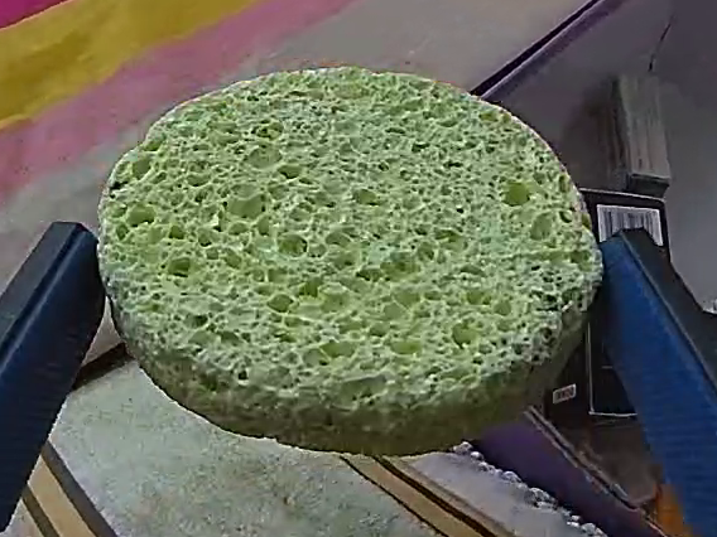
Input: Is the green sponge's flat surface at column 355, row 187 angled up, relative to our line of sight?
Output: yes
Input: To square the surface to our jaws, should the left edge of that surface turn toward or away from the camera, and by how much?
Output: turn it 4 deg away from the camera
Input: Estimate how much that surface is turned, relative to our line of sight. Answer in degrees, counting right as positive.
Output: 6
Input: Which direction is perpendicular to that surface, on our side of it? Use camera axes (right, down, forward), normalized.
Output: (0.09, -0.54, -0.83)
